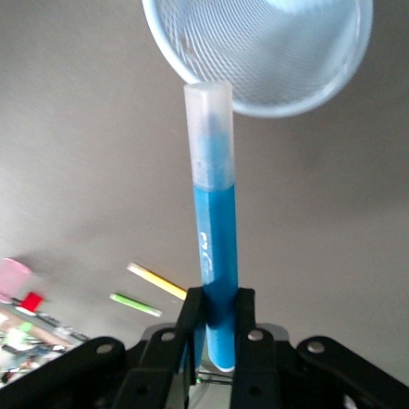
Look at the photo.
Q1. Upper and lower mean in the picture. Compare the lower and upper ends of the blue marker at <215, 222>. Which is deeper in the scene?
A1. The lower end.

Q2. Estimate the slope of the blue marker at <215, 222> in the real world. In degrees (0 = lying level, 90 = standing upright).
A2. 24°.

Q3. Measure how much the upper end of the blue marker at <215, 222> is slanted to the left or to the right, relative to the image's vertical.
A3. To the left by 4°.

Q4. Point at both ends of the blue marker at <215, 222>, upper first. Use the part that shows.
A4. <205, 82> and <225, 370>

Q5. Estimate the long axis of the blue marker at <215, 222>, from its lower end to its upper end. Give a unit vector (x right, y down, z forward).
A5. x=-0.07, y=-0.88, z=-0.48

